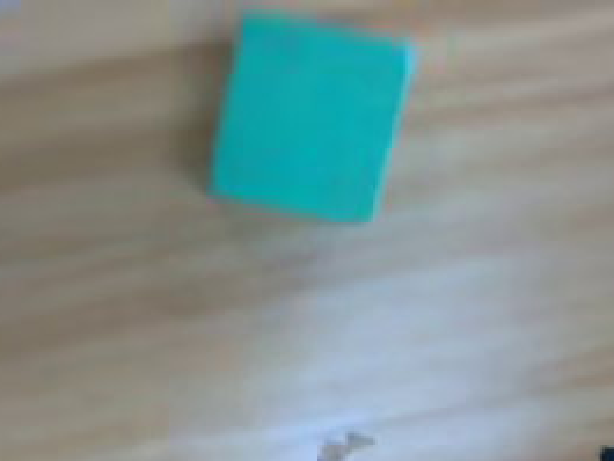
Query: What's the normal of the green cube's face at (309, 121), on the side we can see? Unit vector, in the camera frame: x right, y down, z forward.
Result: [0.10, -0.01, -1.00]
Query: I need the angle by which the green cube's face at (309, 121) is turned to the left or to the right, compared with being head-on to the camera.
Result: Right by 6 degrees
